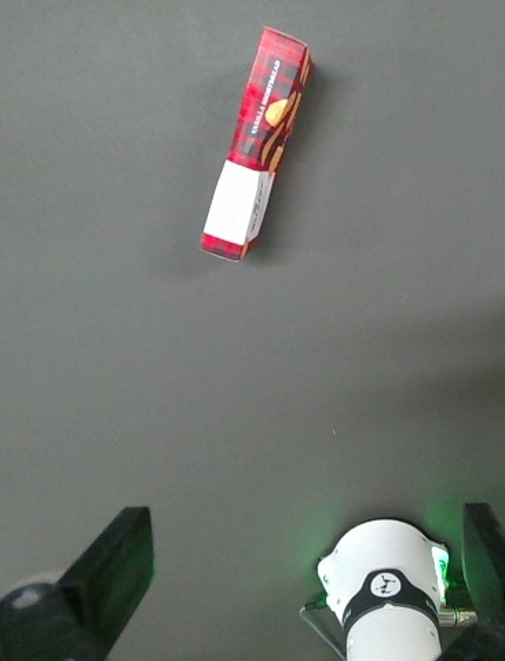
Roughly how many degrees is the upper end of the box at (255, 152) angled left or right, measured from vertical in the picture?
Right by 18°
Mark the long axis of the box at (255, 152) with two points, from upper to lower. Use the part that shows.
(293, 37) and (221, 256)
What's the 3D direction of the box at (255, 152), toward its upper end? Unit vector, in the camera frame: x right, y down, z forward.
x=0.31, y=-0.88, z=-0.35
